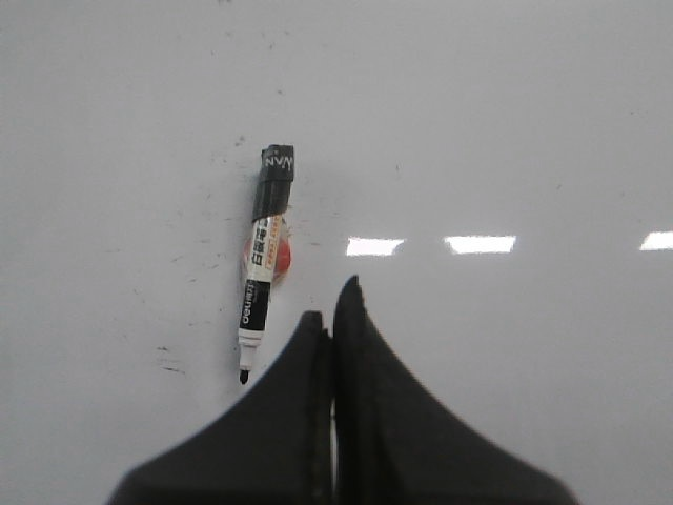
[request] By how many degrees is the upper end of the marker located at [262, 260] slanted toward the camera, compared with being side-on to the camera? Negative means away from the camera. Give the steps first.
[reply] Ends: upper [280, 143]; lower [242, 383]
Axis, lower to upper (right, down, forward): x=0.14, y=-0.99, z=0.03
Result: 0
